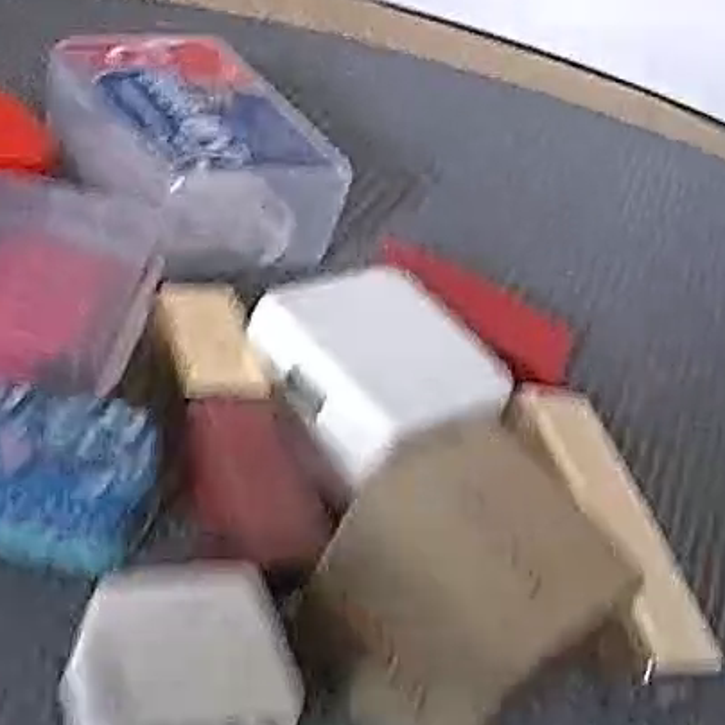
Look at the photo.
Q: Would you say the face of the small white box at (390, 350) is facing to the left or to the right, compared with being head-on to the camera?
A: Right.
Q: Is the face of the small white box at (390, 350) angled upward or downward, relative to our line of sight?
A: Up.
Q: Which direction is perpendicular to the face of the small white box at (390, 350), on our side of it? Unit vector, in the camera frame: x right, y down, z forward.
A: (0.32, -0.73, -0.61)
